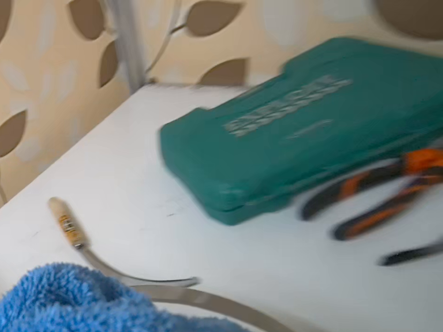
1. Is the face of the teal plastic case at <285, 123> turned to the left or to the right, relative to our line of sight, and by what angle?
5° left
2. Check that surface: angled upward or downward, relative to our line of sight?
Up
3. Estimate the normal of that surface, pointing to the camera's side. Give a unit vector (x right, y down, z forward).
[-0.10, -0.80, -0.60]
